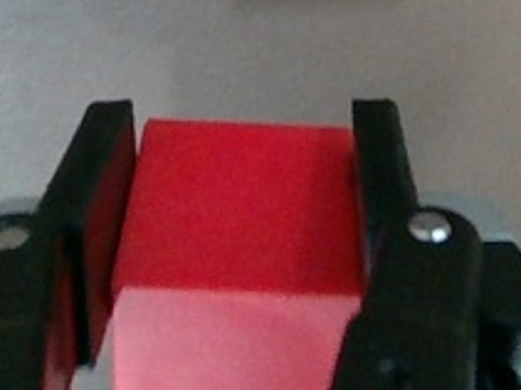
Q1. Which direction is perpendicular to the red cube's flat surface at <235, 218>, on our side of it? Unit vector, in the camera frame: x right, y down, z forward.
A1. (-0.02, -0.70, -0.71)

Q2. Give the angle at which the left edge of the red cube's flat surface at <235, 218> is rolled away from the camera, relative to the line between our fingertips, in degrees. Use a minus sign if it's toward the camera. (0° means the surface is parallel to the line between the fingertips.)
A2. -1

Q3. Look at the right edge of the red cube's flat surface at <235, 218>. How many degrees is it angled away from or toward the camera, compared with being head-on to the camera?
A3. 3 deg toward

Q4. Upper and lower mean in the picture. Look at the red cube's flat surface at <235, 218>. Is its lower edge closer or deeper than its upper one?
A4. closer

